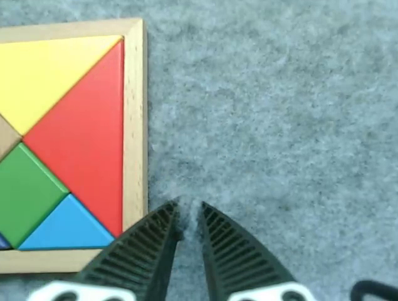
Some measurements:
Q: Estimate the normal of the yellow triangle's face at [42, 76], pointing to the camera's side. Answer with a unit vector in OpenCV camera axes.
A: (-0.07, -0.16, -0.99)
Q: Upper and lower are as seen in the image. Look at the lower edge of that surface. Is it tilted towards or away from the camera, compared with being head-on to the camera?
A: Towards
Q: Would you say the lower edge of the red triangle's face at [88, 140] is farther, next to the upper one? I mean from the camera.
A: Nope
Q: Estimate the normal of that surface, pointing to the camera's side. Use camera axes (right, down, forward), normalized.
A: (-0.06, -0.15, -0.99)
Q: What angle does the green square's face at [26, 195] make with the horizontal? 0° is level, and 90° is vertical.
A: 1 degree
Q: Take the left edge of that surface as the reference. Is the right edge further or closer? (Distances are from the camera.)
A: Closer
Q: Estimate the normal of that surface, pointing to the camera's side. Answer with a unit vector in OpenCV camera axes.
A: (-0.07, -0.14, -0.99)
